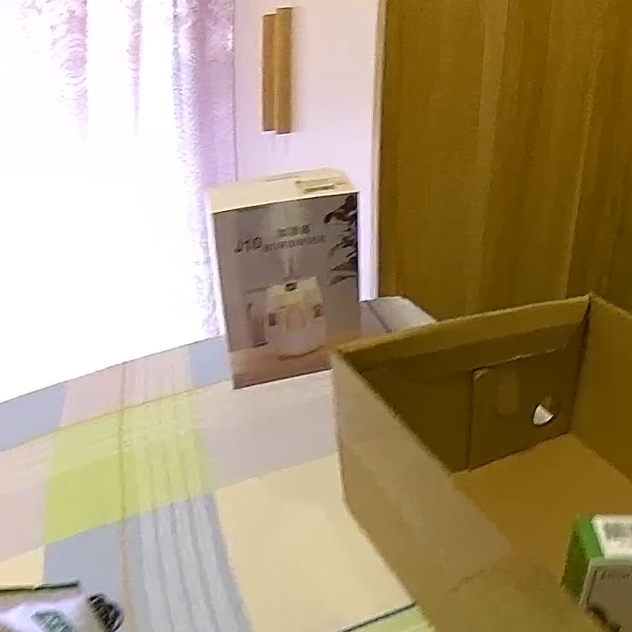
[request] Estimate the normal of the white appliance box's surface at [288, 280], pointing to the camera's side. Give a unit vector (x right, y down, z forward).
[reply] (0.20, 0.36, -0.91)
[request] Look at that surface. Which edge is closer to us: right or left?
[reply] The left edge
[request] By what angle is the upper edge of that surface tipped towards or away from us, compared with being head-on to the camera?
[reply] 18° towards us
